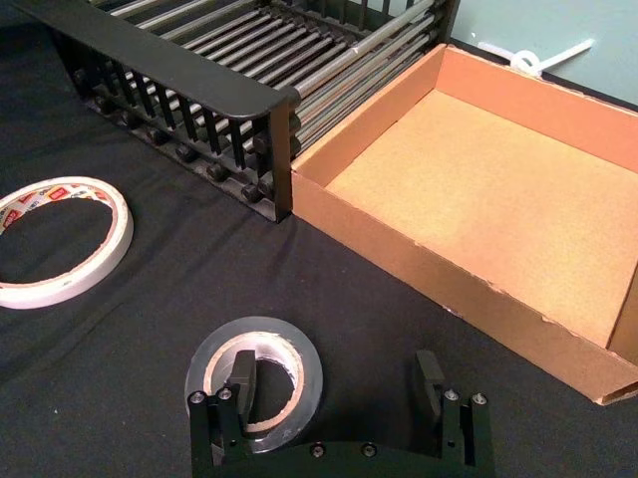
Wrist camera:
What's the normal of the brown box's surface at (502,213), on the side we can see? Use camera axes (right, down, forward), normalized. [0.02, -0.62, -0.79]
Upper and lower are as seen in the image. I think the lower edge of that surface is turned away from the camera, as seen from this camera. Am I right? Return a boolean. False
